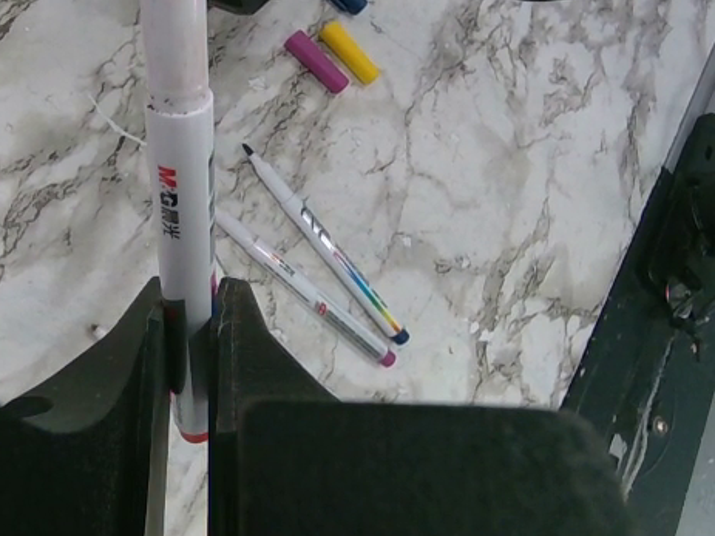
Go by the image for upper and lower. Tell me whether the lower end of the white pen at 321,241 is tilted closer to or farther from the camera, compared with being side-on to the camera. Farther from the camera
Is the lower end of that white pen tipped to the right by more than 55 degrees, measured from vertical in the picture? Nope
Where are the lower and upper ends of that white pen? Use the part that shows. 404,342 and 242,145
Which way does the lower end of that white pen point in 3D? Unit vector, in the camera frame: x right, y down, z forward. (0.60, 0.74, 0.30)
